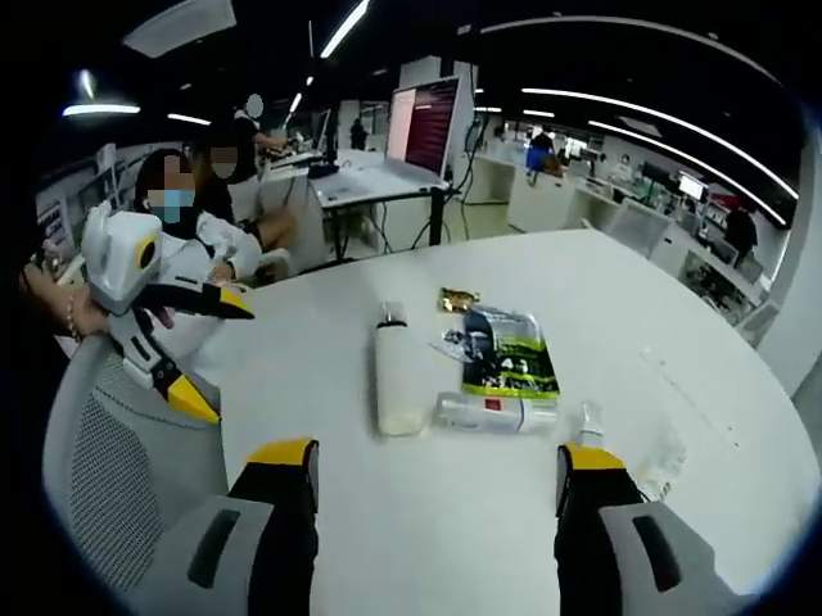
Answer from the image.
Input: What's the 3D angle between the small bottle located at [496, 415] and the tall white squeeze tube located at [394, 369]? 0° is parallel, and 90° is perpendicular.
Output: 75°
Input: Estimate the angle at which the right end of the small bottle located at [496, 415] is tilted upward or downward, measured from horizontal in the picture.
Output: 5° downward
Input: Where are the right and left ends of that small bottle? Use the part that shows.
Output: [556, 419] and [436, 408]
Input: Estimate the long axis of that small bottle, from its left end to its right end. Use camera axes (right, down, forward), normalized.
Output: x=0.98, y=0.14, z=-0.11
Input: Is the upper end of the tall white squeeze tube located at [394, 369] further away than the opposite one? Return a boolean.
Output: true
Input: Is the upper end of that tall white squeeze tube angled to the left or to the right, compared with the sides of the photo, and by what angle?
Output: 4° to the left
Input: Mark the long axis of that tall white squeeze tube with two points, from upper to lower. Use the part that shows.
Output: [391, 303] and [400, 435]
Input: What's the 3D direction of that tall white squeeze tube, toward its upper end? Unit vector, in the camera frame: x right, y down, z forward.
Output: x=-0.09, y=-0.61, z=0.79
